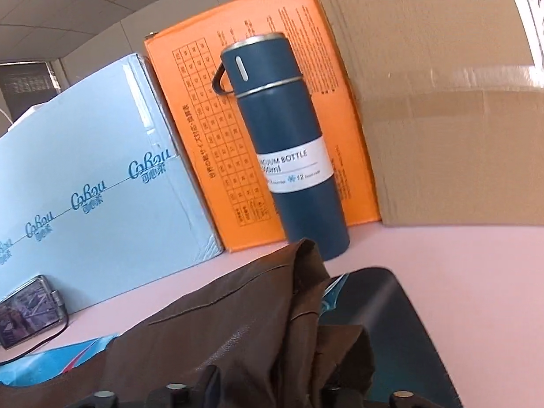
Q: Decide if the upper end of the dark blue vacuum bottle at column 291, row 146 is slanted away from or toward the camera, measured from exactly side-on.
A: toward
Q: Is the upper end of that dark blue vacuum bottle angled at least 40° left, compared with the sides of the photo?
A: no
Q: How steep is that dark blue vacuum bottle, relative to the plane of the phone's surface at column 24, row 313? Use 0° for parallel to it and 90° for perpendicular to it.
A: 13°
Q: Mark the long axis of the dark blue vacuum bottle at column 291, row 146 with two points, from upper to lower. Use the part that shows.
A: column 250, row 37 and column 324, row 260
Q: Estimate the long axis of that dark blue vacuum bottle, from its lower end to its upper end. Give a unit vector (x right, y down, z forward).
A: [-0.31, -0.90, -0.31]
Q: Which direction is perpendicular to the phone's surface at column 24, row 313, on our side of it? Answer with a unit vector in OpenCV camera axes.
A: [0.07, 0.07, -1.00]
